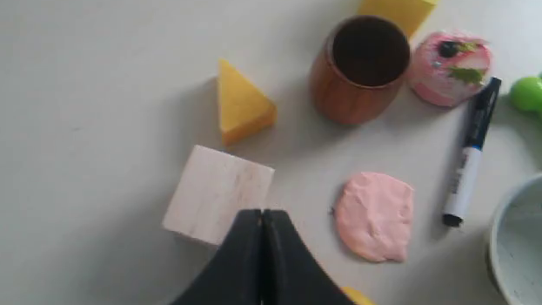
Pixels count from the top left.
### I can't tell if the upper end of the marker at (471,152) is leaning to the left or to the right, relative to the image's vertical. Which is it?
To the right

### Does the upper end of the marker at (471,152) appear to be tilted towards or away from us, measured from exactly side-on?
Away from us

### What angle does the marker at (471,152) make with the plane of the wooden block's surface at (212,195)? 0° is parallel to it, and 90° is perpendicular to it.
3°

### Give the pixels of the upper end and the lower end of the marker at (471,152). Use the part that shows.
(491,76) and (451,226)

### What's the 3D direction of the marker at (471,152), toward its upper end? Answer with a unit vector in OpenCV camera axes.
[0.41, -0.84, 0.35]

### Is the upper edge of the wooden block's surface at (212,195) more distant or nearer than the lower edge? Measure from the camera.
More distant

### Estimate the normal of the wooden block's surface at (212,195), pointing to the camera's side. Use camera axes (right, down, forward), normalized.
[0.05, -0.31, -0.95]

